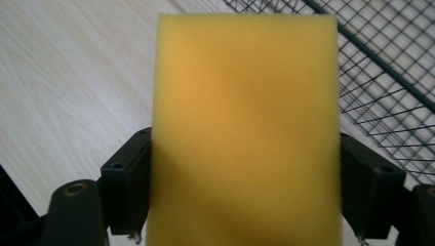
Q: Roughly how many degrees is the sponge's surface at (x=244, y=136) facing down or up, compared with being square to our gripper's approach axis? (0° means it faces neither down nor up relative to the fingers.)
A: up by 20 degrees
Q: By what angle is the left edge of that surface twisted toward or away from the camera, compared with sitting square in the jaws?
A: away from the camera by 2 degrees
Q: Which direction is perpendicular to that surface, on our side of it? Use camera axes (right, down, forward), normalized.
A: x=-0.02, y=-0.04, z=-1.00
